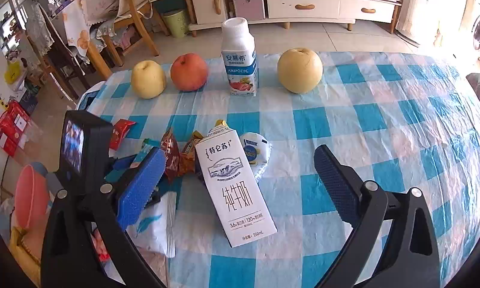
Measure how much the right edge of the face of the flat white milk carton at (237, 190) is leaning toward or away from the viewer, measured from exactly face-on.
4° toward the viewer
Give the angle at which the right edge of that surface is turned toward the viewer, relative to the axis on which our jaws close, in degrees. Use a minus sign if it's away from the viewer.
3
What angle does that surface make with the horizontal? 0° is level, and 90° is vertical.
13°
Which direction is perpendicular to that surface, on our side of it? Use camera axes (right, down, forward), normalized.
(-0.05, -0.28, -0.96)
